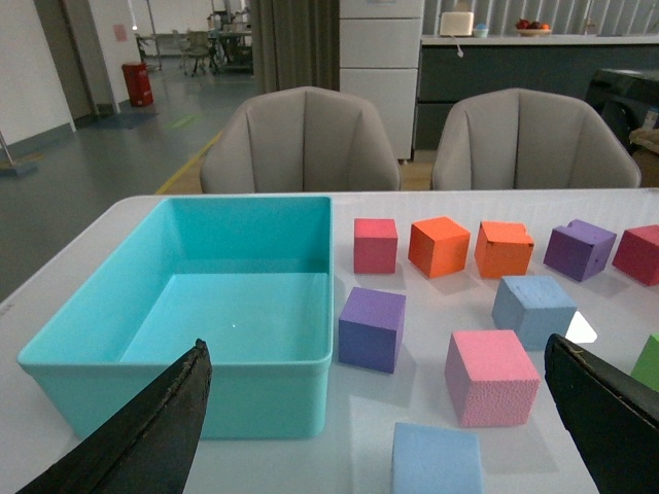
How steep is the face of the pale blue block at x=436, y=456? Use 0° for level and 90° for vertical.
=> 1 deg.
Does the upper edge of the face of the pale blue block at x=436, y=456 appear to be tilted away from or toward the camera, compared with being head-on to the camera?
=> Away.
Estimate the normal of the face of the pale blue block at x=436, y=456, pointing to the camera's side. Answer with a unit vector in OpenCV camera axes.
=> (-0.02, -0.87, -0.50)
